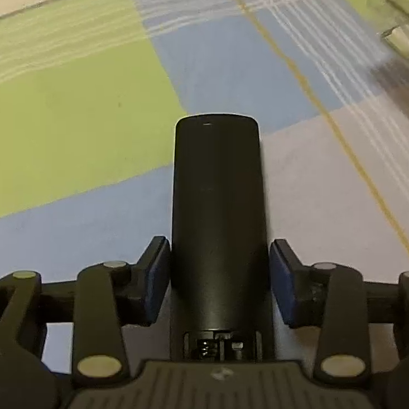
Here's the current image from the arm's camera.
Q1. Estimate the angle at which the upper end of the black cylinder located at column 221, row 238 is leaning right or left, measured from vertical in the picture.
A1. 2 degrees left.

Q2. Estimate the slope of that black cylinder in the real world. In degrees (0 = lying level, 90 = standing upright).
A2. 2 degrees.

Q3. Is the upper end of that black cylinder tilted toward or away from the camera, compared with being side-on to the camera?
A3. Away.

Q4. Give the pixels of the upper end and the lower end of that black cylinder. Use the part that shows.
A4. column 217, row 114 and column 225, row 362

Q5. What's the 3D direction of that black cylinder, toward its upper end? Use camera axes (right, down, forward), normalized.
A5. (-0.01, -0.90, 0.43)

